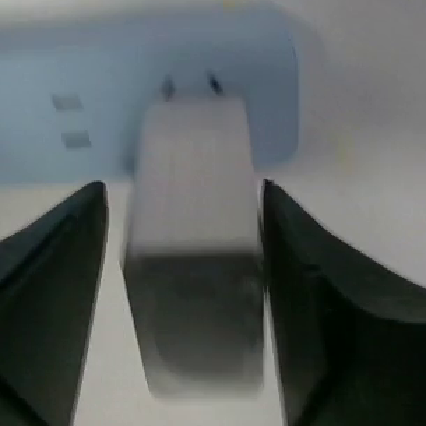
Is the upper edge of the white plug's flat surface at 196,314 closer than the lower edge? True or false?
true

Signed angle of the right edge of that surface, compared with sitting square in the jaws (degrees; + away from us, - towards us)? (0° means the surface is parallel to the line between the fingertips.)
6

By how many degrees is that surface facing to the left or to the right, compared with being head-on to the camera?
8 deg right

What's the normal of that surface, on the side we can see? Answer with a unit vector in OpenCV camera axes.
[0.11, 0.66, -0.75]

